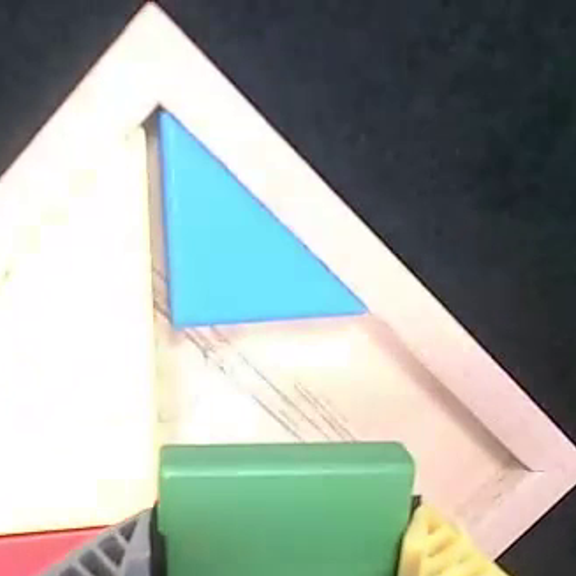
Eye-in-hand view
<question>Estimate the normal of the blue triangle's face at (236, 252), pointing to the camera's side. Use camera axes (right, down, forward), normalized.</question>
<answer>(0.23, 0.17, -0.96)</answer>
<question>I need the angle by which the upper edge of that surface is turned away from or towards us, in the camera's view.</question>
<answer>7 degrees towards</answer>
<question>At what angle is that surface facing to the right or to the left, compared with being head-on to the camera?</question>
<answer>10 degrees right</answer>
